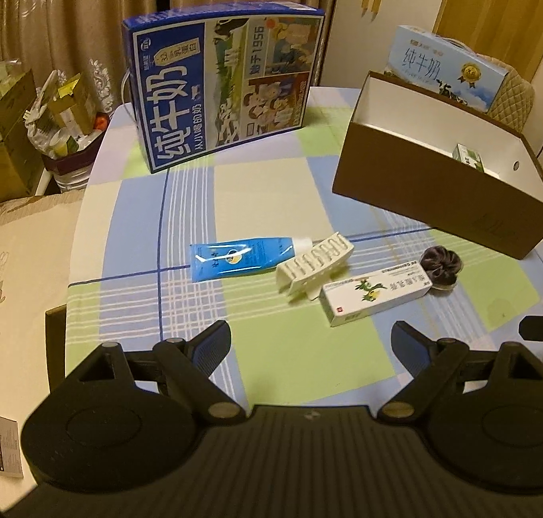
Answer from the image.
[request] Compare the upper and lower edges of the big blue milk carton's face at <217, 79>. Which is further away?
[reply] the lower edge
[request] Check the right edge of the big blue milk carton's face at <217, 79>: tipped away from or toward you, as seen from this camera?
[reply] away
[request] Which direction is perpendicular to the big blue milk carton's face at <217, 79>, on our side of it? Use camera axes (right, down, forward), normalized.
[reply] x=0.53, y=0.73, z=-0.44
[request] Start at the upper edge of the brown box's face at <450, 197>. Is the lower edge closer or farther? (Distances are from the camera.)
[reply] farther
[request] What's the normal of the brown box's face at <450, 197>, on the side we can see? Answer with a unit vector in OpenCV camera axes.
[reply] x=-0.34, y=0.78, z=-0.52
